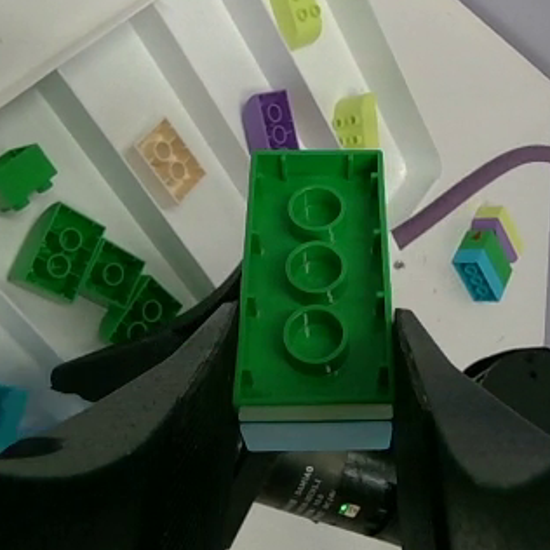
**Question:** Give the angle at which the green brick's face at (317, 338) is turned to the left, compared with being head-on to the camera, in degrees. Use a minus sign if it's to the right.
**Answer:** 0

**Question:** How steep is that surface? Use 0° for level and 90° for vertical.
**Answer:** 57 deg

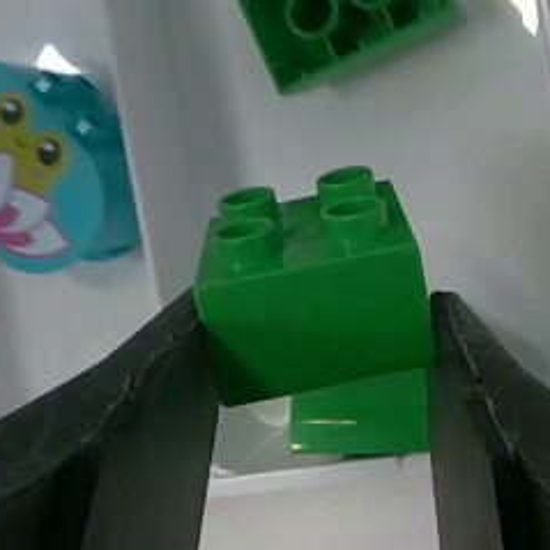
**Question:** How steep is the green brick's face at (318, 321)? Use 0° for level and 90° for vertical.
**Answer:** 22 deg

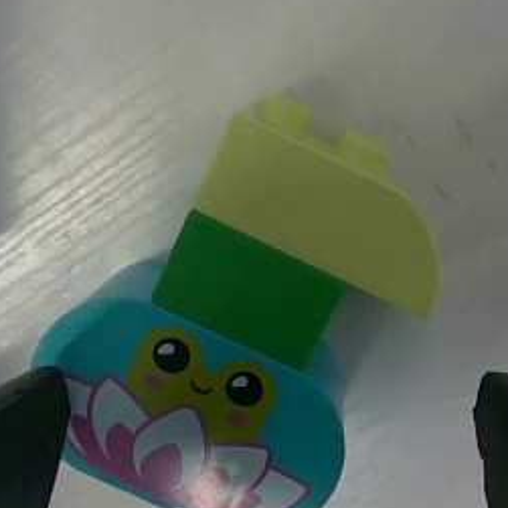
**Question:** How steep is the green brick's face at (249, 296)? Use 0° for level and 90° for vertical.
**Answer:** 3 deg

